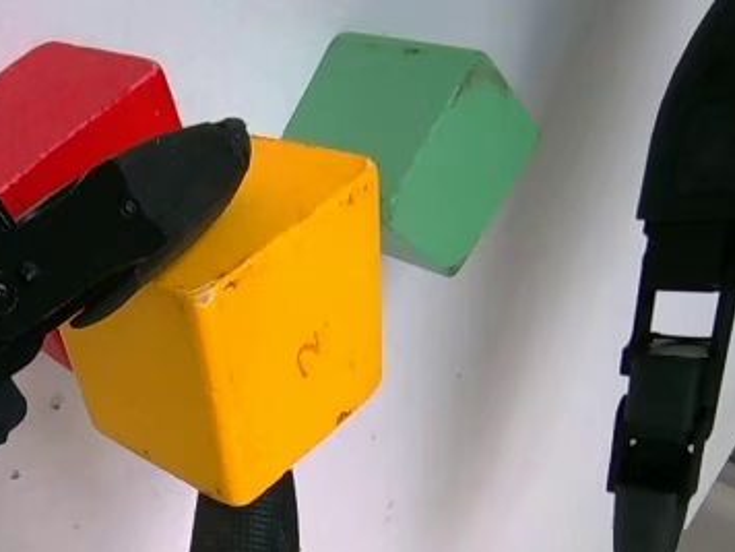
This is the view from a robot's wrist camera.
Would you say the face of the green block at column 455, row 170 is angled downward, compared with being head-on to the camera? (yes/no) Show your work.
Normal (right, down, forward): [0.70, 0.37, -0.61]
Result: yes

